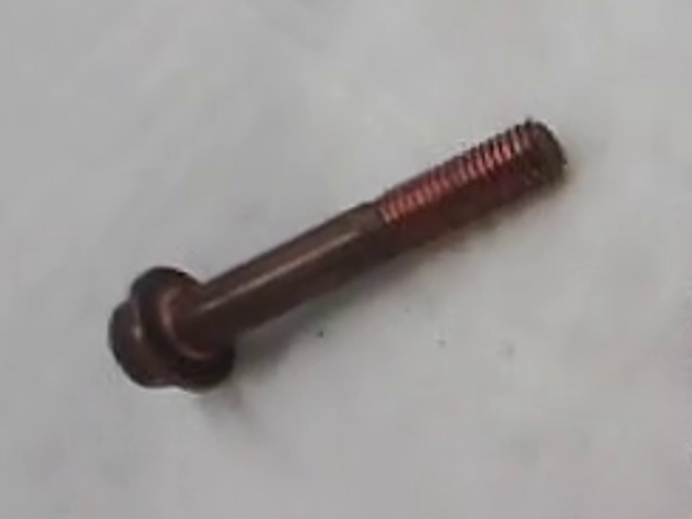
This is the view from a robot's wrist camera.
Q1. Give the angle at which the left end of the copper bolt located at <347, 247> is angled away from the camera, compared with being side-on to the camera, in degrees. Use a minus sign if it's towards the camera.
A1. 30

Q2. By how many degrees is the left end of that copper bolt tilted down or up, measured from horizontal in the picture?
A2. 26 degrees down.

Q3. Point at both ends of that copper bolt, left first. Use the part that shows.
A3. <118, 361> and <558, 143>

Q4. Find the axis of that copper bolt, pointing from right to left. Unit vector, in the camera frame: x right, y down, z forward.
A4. [-0.77, 0.40, 0.49]

